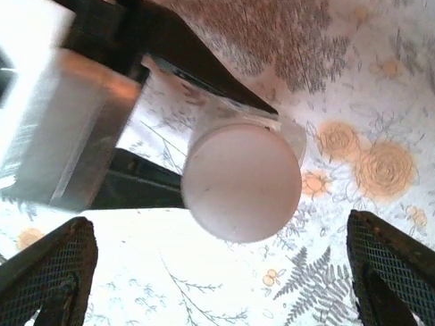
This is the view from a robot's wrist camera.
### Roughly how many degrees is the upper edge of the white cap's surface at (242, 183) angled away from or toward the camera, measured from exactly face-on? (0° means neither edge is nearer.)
8 deg toward

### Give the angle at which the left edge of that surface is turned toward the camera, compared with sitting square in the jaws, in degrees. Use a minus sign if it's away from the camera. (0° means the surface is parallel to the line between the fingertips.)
-1

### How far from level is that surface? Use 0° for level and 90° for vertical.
5 deg

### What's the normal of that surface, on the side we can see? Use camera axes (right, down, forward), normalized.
(-0.02, 0.09, -1.00)

